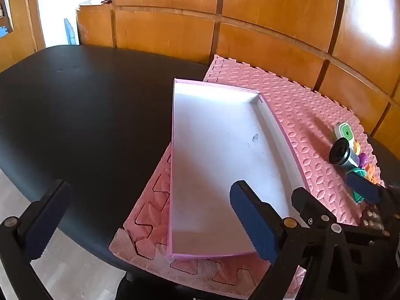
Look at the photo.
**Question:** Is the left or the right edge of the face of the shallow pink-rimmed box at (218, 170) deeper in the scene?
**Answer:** the right edge

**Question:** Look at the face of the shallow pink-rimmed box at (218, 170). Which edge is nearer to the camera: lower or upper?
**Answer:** the lower edge

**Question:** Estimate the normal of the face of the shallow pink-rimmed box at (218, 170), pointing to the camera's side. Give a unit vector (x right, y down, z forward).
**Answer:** (0.23, -0.64, -0.74)

